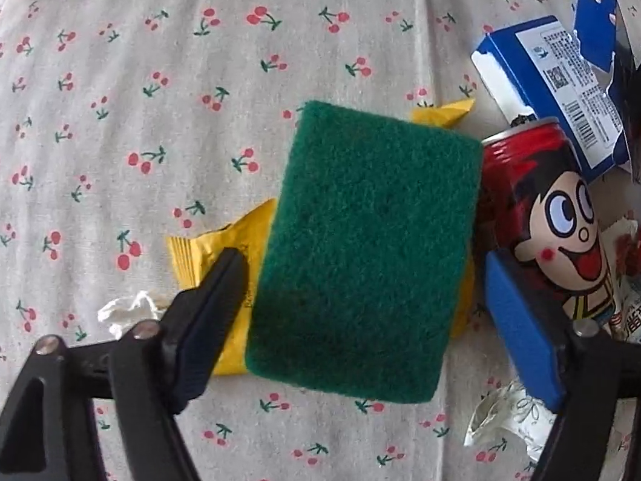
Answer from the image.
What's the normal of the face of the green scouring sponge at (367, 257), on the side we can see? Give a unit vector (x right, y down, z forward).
[-0.02, 0.00, -1.00]

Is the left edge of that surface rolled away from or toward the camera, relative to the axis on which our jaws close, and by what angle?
5° toward.

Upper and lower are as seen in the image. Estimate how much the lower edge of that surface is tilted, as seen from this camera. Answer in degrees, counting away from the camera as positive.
3

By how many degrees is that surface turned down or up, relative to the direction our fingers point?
28° up.

